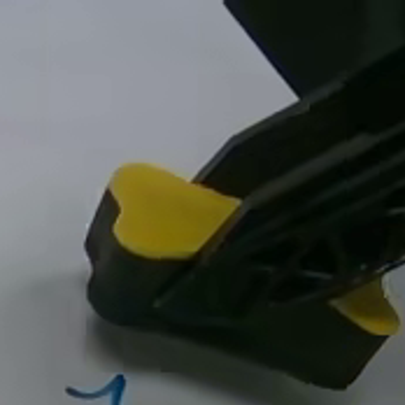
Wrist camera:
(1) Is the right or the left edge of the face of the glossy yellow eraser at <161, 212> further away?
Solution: right
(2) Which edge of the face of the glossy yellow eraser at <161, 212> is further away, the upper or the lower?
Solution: upper
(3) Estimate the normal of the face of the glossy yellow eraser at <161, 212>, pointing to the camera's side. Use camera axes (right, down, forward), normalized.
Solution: (0.24, -0.76, -0.61)
